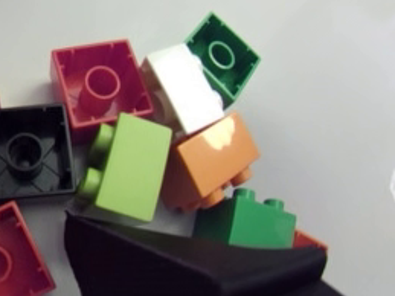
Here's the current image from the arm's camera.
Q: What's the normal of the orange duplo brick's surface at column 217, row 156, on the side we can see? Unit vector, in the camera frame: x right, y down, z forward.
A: (0.45, -0.28, -0.85)
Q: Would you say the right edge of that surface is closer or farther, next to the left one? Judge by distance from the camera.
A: farther
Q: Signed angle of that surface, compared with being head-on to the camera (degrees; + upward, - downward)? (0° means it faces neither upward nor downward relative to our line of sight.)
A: 17
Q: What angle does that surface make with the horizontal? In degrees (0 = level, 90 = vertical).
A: 0°
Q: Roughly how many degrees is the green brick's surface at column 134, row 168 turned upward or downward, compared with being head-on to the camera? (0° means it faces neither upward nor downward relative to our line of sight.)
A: upward by 13°
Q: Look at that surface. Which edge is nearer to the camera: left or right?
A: the left edge
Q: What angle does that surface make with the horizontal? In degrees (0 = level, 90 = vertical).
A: 1°
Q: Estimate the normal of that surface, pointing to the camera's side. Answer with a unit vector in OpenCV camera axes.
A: (0.47, -0.26, -0.84)
